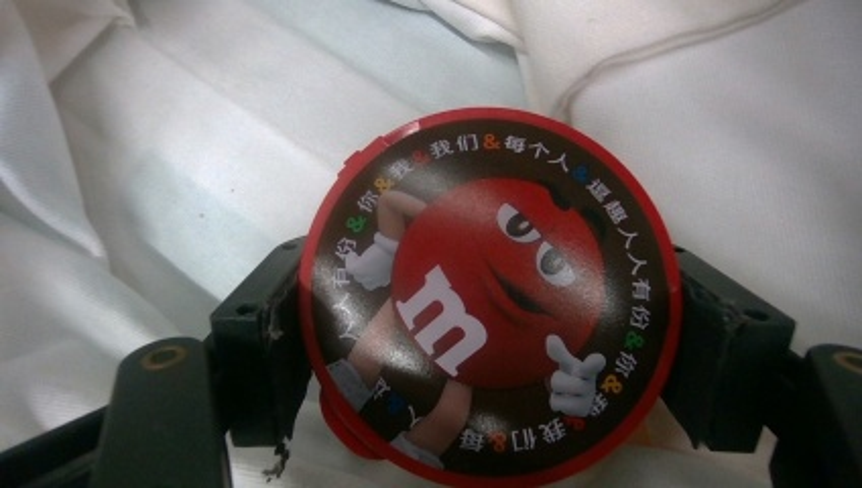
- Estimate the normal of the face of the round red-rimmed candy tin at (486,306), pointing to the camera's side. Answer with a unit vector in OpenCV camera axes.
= [-0.03, -0.11, -0.99]
